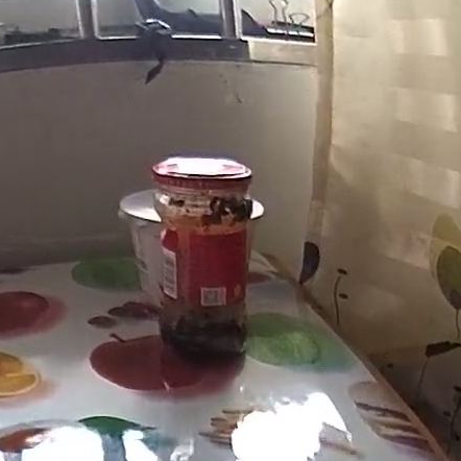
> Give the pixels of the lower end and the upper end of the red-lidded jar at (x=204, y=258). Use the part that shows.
(x=200, y=360) and (x=203, y=157)
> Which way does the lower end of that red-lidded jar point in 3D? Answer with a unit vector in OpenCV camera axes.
[-0.05, 0.96, 0.29]
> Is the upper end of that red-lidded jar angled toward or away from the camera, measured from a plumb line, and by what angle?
0°
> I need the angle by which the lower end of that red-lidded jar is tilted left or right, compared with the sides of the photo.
1° left
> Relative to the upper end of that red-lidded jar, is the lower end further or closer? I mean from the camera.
further
